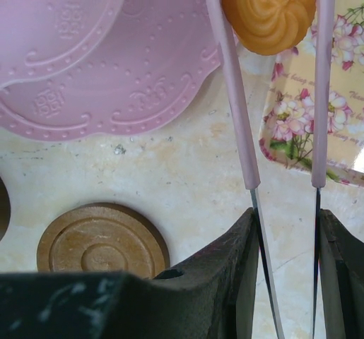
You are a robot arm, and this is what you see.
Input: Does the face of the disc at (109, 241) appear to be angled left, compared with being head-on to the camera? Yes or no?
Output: yes
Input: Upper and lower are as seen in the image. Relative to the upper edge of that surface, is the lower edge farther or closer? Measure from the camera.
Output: farther
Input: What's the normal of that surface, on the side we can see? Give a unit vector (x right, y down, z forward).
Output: (-0.33, 0.27, -0.90)
